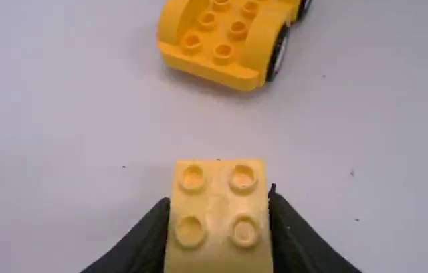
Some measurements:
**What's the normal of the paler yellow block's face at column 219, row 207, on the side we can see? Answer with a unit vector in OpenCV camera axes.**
x=-0.04, y=-0.42, z=-0.91

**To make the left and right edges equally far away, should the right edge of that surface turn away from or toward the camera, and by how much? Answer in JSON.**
{"turn": "away", "degrees": 1}

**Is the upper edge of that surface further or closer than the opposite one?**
further

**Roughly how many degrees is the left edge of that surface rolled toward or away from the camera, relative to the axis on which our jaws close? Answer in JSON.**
{"direction": "away", "degrees": 1}

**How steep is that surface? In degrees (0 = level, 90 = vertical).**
3°

